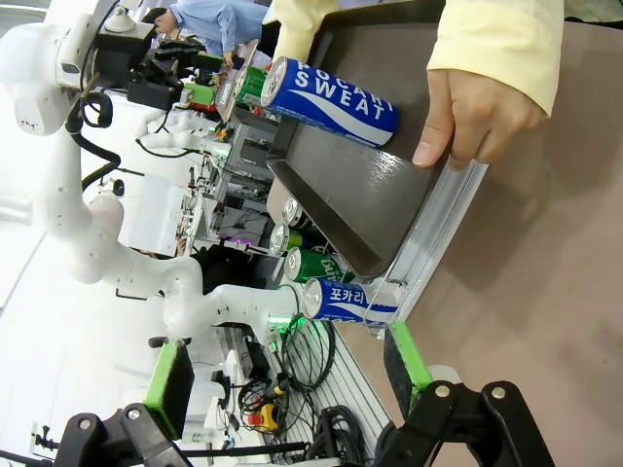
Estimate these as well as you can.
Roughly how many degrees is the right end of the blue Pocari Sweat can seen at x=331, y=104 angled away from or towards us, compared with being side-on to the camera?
22° away from us
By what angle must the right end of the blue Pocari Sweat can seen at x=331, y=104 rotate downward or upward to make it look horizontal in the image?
turn it 21° upward
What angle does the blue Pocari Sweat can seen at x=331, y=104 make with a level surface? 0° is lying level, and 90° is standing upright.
87°
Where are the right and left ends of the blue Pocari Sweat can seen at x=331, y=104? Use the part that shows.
x=395, y=130 and x=265, y=80
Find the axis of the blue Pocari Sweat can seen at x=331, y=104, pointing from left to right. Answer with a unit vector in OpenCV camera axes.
x=0.89, y=0.20, z=0.42
